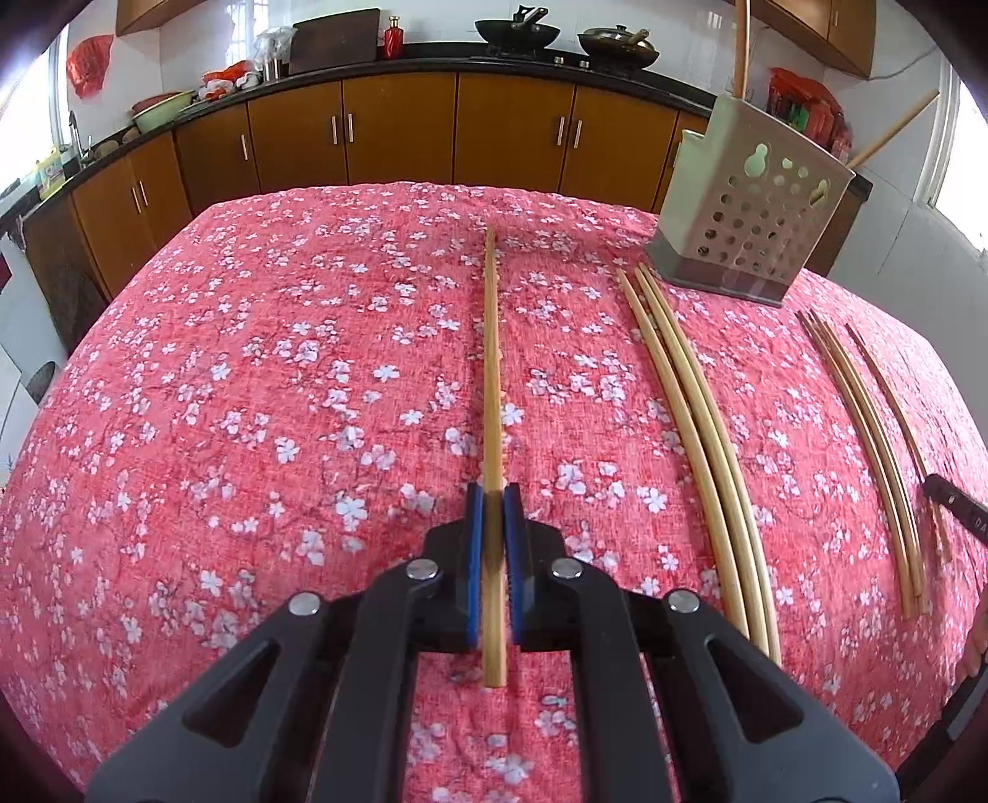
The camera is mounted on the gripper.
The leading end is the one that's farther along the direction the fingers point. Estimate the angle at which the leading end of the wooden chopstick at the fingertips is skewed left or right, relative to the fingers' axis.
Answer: 0 degrees
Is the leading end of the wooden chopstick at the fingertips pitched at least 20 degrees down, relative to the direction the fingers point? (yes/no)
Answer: no
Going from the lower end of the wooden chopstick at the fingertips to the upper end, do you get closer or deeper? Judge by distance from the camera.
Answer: deeper
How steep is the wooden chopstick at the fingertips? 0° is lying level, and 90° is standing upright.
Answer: 1 degree
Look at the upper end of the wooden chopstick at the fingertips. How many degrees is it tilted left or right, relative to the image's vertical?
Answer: 1 degree left
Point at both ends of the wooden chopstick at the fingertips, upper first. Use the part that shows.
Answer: column 490, row 226 and column 494, row 687
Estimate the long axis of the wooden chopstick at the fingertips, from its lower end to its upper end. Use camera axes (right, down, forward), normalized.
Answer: (-0.01, -0.77, 0.64)
